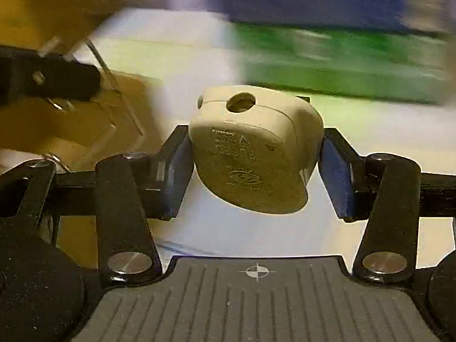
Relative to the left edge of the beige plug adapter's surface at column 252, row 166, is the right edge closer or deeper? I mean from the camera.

closer

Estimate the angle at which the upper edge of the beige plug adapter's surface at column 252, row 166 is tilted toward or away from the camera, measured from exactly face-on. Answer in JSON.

{"direction": "toward", "degrees": 41}

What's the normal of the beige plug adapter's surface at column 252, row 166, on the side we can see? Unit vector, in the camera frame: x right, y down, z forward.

x=-0.38, y=0.62, z=-0.69

